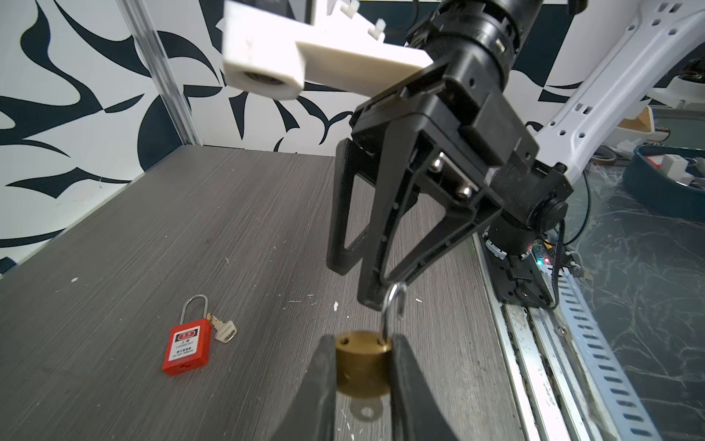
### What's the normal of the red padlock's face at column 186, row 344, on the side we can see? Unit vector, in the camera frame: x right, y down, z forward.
(0.00, -0.74, -0.68)

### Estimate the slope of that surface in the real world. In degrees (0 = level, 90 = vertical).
1 deg

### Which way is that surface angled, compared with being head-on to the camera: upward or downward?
up

